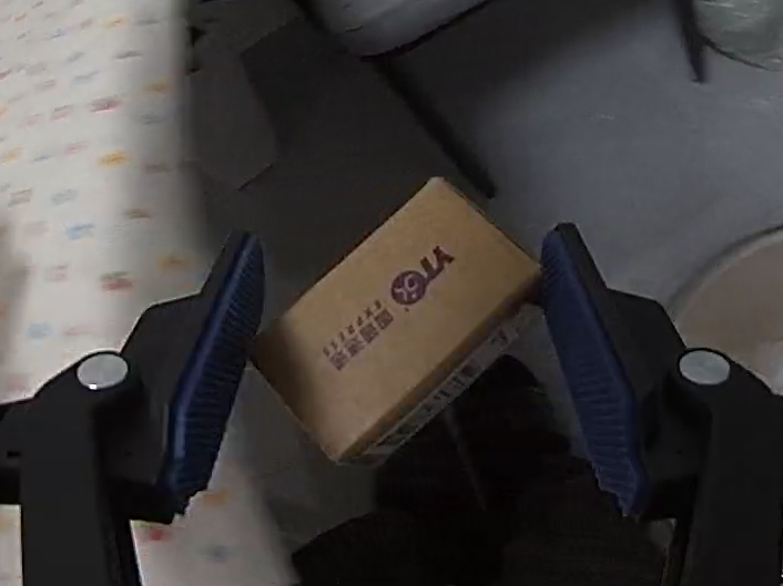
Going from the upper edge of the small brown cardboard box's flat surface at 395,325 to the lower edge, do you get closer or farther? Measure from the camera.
closer
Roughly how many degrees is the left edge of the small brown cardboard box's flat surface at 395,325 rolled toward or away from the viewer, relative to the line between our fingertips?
14° away
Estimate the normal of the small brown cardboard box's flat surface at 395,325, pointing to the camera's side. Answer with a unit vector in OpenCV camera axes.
x=-0.24, y=-0.28, z=-0.93
